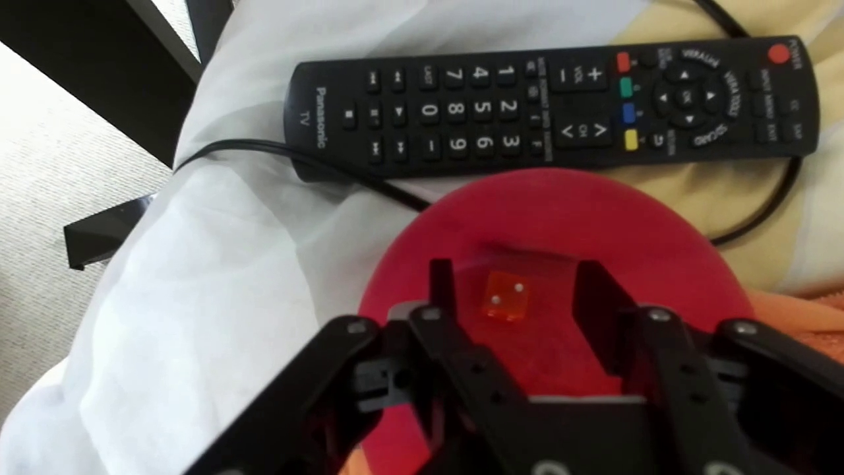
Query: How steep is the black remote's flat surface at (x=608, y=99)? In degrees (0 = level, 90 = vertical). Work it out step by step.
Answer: Normal (right, down, forward): x=-0.03, y=-0.13, z=-0.99
Up: x=-0.05, y=-0.17, z=-0.98
Result: 3°
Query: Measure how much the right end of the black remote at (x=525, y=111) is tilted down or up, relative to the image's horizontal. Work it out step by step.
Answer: Ends: right (x=824, y=100); left (x=283, y=121)
Result: 2° up
